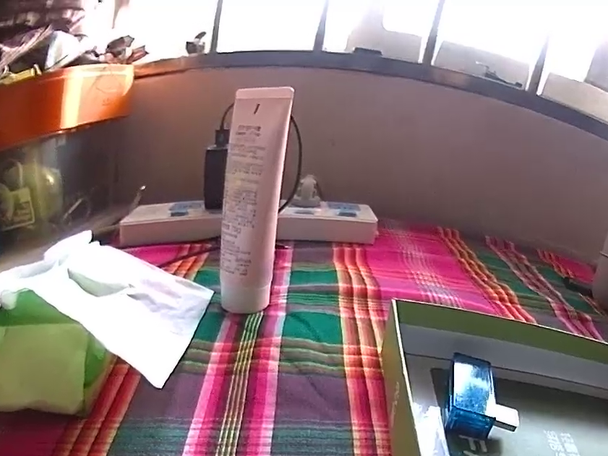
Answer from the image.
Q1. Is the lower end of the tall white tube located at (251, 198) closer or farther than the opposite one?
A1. Farther.

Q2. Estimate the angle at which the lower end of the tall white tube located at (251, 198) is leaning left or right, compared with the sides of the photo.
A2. Left by 5 degrees.

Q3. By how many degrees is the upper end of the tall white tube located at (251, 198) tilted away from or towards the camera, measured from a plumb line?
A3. Away by 4 degrees.

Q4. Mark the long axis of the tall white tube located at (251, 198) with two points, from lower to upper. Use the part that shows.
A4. (245, 313) and (266, 86)

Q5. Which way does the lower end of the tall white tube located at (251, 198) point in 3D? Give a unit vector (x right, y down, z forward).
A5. x=-0.09, y=0.97, z=0.21

